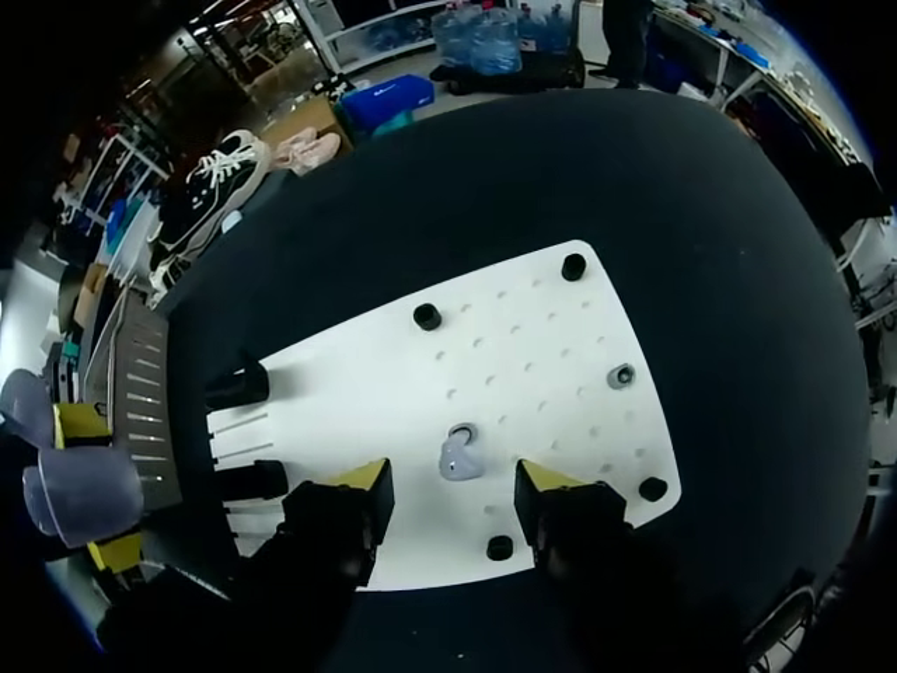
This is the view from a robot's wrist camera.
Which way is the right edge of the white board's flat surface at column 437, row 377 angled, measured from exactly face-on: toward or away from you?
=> toward
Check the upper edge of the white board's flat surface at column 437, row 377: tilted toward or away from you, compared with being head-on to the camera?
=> away
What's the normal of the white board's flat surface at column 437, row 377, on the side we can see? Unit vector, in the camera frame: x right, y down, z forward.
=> x=-0.19, y=-0.27, z=-0.94
